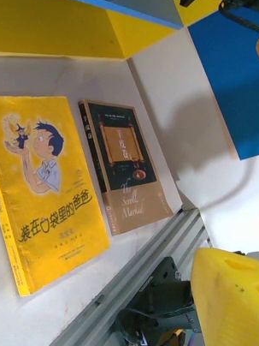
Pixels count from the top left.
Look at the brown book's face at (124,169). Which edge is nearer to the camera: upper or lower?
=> lower
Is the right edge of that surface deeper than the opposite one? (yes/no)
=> yes
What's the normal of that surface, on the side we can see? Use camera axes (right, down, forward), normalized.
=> x=0.79, y=-0.27, z=-0.55
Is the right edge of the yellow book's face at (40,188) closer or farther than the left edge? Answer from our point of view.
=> farther
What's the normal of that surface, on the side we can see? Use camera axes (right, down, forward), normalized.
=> x=0.80, y=-0.25, z=-0.55
